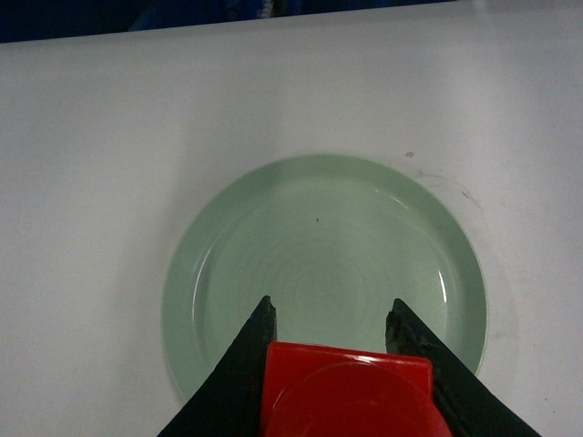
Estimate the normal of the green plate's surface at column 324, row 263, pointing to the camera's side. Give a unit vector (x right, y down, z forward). (-0.14, -0.45, -0.88)
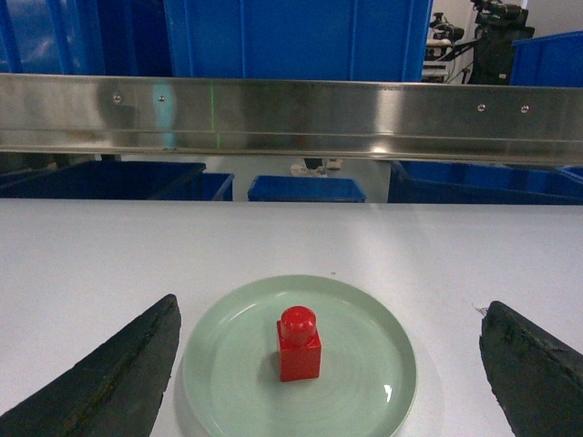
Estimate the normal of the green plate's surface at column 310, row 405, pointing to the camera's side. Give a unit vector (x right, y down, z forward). (0.01, -0.86, -0.51)
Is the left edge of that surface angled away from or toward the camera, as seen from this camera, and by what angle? Toward the camera by 3°
